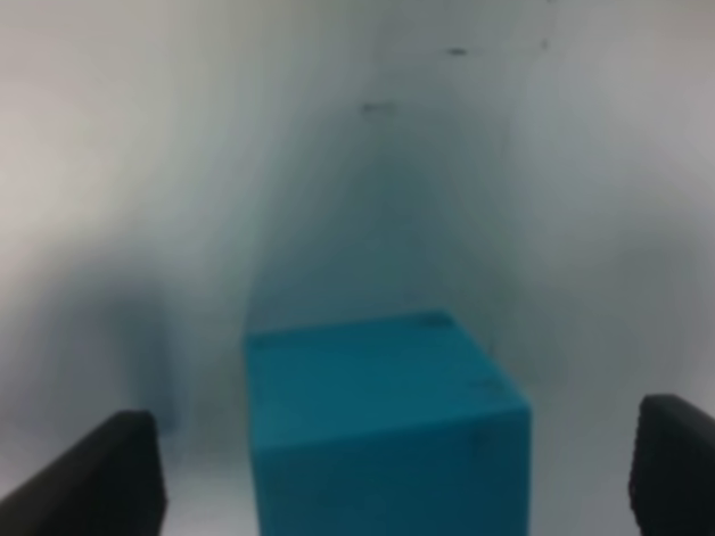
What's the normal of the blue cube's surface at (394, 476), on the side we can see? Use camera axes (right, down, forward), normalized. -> [0.21, 0.20, -0.96]
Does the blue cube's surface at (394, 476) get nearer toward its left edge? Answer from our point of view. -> Yep.
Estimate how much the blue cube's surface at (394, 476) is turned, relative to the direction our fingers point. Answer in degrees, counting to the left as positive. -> -11
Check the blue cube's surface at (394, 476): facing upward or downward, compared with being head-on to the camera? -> Down.
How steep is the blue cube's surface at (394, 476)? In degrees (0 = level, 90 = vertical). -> 4 degrees.
